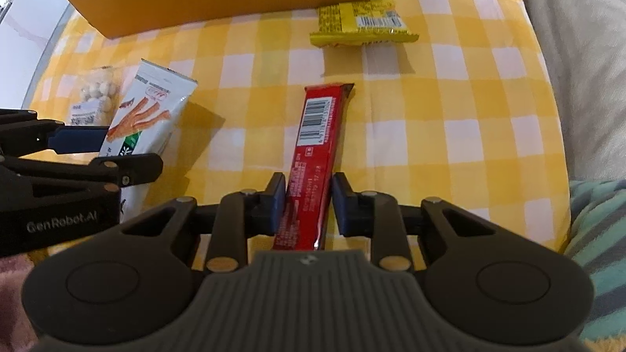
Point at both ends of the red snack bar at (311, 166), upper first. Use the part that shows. (325, 79) and (297, 253)
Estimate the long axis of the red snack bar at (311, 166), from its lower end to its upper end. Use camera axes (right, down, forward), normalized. [0.15, -0.94, 0.32]
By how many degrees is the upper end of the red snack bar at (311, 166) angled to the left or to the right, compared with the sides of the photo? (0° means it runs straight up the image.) to the right by 9°
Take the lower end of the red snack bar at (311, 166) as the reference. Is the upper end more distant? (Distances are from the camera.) yes
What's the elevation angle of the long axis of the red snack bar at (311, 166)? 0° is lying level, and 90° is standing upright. 8°
